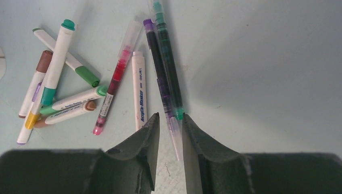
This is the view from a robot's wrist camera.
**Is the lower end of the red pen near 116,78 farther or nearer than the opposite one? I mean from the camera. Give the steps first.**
Ends: lower 96,135; upper 136,21
Axis, upper to lower (right, down, forward): [-0.41, 0.87, 0.27]
Result: Farther.

